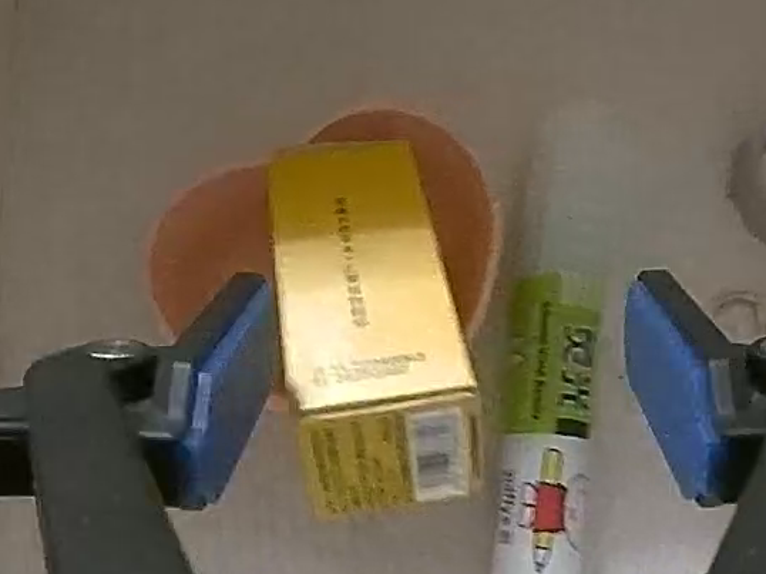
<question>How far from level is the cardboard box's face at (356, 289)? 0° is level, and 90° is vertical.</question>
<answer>27°</answer>
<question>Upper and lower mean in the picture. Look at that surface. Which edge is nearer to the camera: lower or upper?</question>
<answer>the lower edge</answer>
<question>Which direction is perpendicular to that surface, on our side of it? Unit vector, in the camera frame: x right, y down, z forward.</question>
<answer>(-0.08, -0.68, -0.73)</answer>
